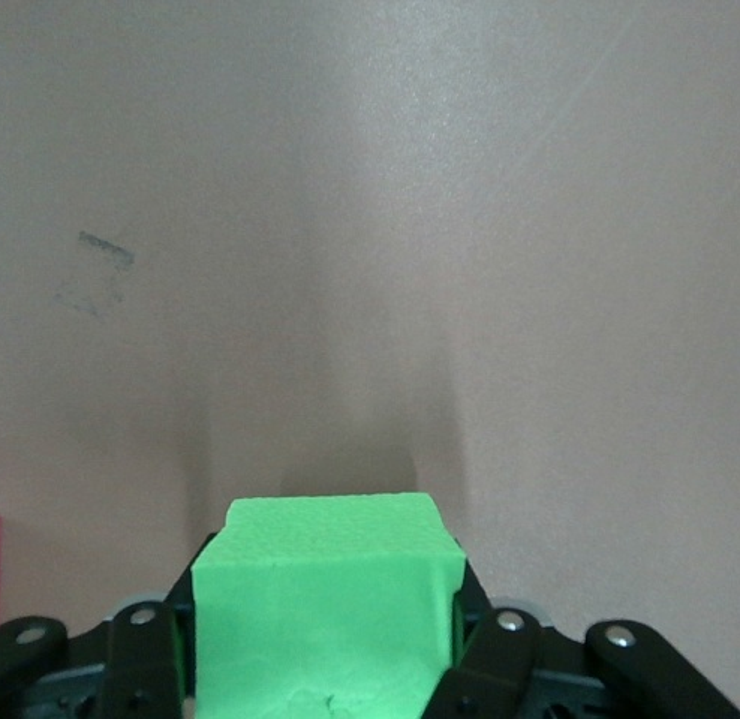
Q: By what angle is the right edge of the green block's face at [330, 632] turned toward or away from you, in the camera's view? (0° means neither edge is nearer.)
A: 3 degrees away
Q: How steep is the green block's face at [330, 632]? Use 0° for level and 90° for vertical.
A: 5 degrees
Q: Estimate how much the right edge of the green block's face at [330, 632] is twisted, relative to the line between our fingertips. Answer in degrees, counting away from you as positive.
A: 6
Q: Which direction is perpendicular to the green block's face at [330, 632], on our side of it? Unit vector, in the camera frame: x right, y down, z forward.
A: [0.10, -0.04, -0.99]
